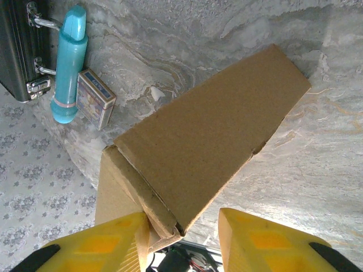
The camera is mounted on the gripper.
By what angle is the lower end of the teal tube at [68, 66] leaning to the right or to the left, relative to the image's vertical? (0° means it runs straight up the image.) 7° left
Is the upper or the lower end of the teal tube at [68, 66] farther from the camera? lower
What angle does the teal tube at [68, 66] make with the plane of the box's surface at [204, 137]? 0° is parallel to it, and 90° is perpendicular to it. 83°
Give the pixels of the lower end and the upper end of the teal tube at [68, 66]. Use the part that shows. [61, 123] and [76, 5]
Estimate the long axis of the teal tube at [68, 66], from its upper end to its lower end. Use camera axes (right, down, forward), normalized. x=-0.47, y=0.46, z=0.75
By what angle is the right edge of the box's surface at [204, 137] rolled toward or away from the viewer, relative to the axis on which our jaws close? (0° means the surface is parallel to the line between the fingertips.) 25° away
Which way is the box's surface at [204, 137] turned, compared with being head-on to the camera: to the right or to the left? right
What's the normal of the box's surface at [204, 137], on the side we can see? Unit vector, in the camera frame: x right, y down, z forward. x=0.41, y=-0.38, z=-0.83
